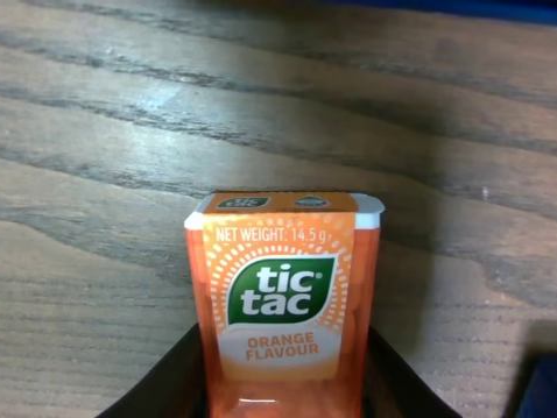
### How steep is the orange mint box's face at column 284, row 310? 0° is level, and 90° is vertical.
2°

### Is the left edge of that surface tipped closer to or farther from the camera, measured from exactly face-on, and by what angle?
closer by 1°

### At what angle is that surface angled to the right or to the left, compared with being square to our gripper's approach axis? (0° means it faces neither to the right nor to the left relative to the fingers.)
right by 4°

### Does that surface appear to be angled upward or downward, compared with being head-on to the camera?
down

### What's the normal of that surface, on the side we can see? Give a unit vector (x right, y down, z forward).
x=0.00, y=0.23, z=-0.97

